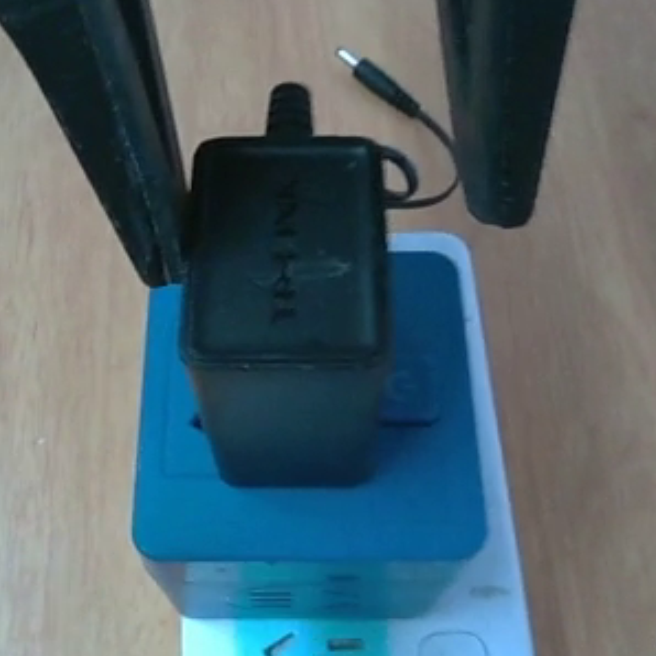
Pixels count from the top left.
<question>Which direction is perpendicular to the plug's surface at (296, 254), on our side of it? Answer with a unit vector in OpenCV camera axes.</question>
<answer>[0.02, -0.45, -0.89]</answer>
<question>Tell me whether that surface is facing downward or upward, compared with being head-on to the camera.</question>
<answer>upward</answer>
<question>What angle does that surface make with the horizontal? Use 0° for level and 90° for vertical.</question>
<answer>3 degrees</answer>
